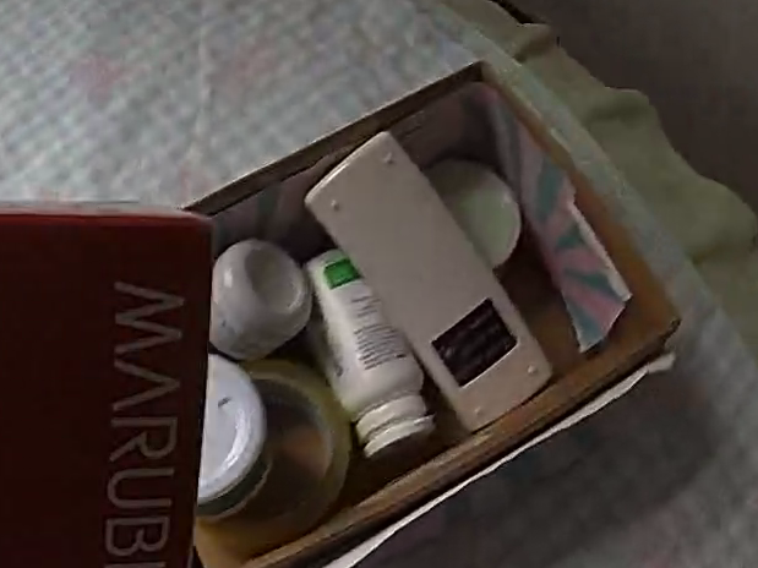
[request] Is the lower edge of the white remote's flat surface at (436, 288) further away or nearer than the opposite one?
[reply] further away
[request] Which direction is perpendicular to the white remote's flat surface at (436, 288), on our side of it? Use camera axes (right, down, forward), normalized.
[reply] (0.04, 0.17, -0.98)
